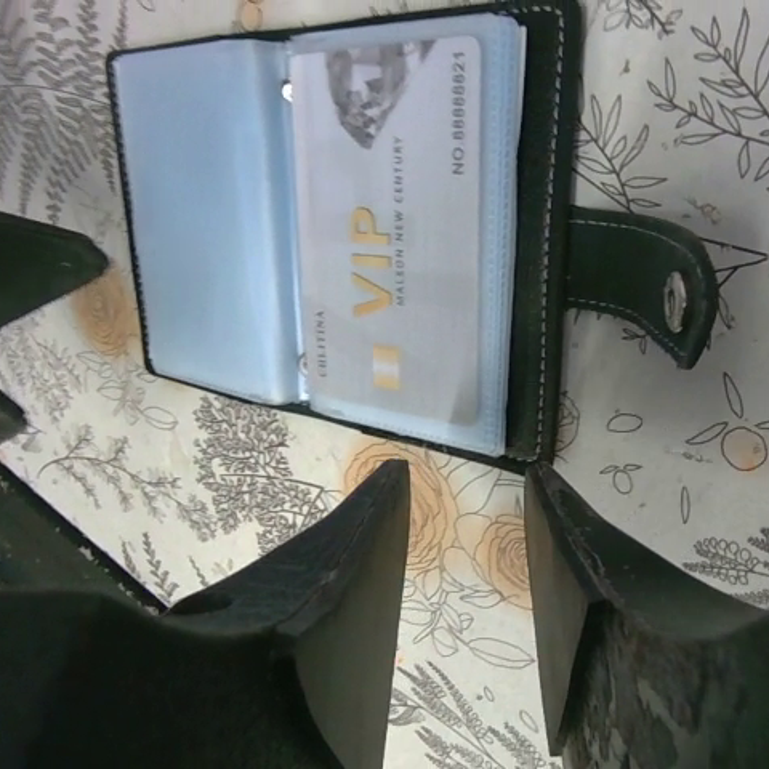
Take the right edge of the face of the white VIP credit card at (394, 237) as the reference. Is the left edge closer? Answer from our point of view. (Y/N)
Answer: N
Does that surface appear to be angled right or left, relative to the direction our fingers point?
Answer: Left.
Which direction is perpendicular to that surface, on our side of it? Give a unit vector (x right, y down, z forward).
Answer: [-0.61, 0.25, -0.75]
